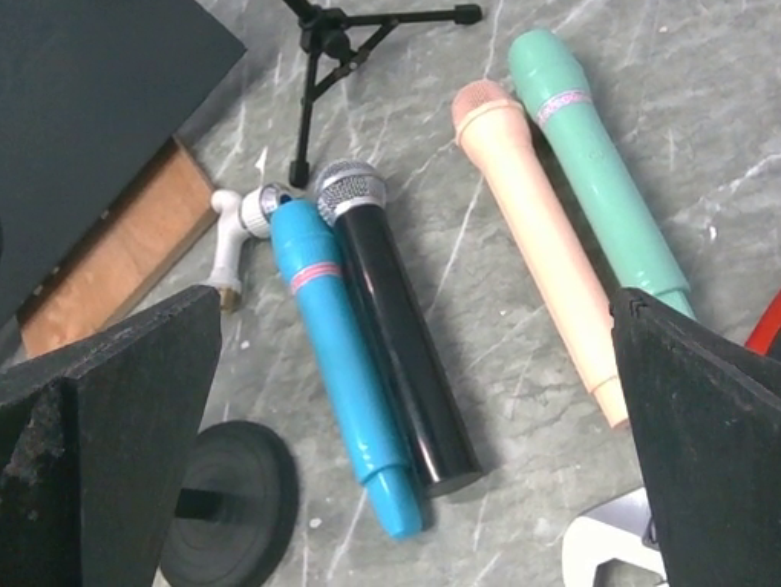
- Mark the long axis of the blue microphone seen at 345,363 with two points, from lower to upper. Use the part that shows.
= 409,537 and 287,202
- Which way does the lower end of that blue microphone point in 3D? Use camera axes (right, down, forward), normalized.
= x=0.36, y=0.82, z=-0.45
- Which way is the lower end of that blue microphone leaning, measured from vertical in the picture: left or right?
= right
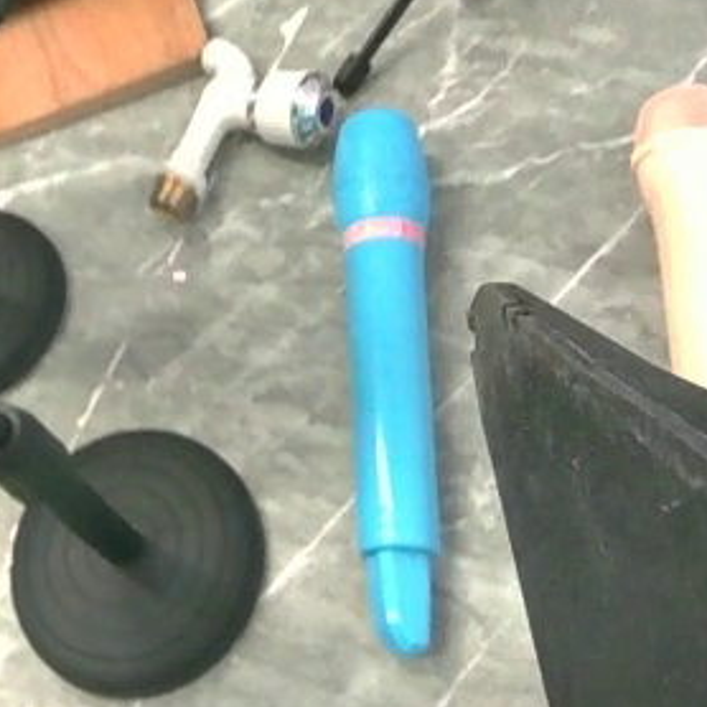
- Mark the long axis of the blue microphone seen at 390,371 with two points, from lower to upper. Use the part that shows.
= 407,654 and 374,109
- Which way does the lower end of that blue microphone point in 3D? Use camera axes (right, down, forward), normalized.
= x=0.03, y=0.93, z=-0.36
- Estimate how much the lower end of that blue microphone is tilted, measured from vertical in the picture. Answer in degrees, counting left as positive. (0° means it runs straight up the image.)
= -3
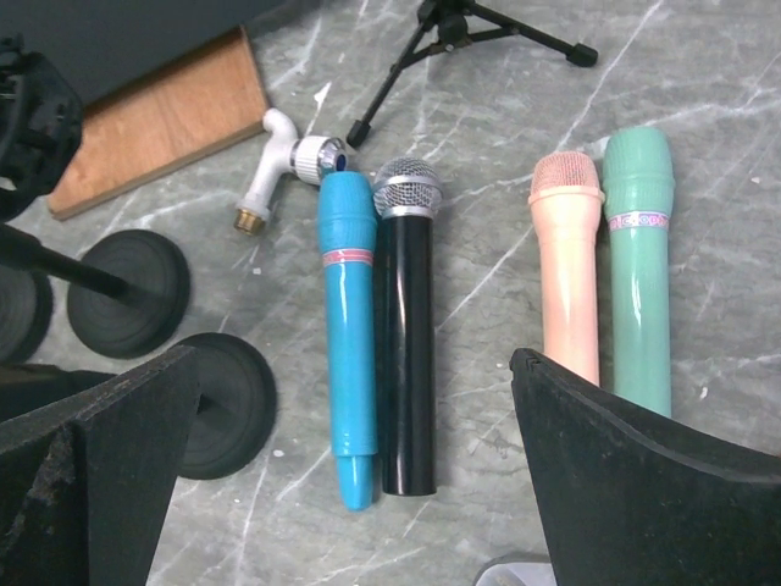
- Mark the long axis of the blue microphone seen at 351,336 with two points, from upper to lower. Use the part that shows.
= 343,171 and 359,509
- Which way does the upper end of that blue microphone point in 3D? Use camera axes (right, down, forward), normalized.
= x=-0.06, y=-0.98, z=0.19
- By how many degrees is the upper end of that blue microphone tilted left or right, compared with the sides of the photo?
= left by 3 deg
